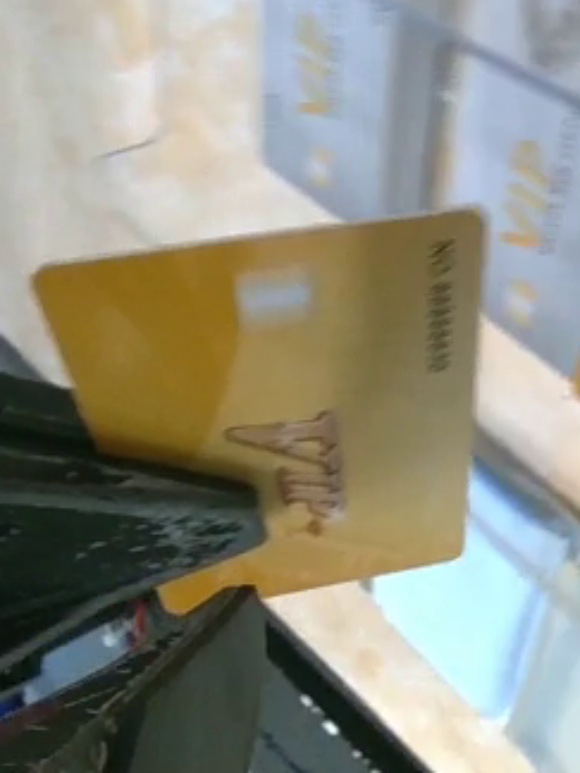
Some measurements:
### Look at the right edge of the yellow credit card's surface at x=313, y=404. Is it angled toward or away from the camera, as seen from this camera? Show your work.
Normal (right, down, forward): [0.13, 0.71, -0.69]
Result: away from the camera

